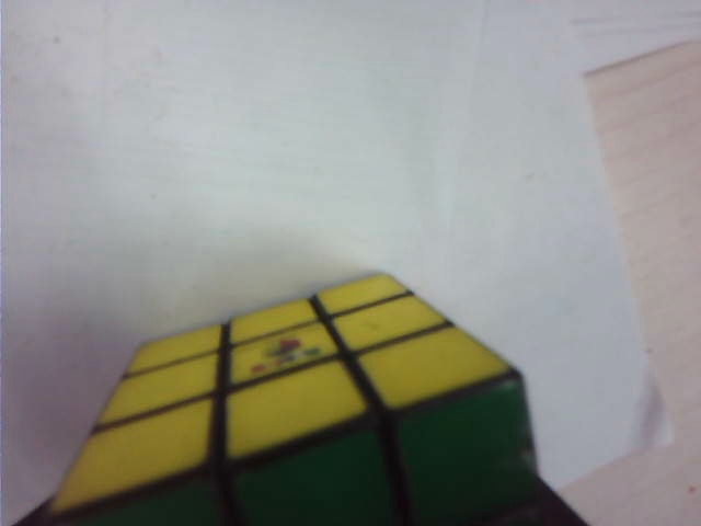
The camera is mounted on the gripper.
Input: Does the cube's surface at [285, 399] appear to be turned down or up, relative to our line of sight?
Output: Up
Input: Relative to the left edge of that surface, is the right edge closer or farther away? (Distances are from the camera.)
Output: Closer
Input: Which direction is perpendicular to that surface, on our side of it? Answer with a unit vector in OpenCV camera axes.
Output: x=-0.22, y=-0.94, z=-0.28
